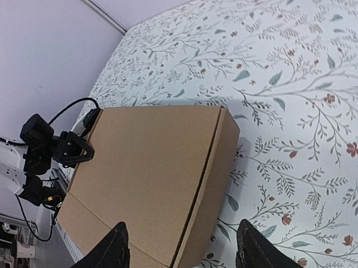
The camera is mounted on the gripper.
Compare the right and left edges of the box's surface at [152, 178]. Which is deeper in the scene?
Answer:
left
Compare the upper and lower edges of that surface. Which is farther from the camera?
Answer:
upper
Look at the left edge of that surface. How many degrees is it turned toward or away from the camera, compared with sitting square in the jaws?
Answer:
31 degrees away
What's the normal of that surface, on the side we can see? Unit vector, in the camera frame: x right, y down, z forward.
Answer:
[-0.53, -0.41, -0.74]
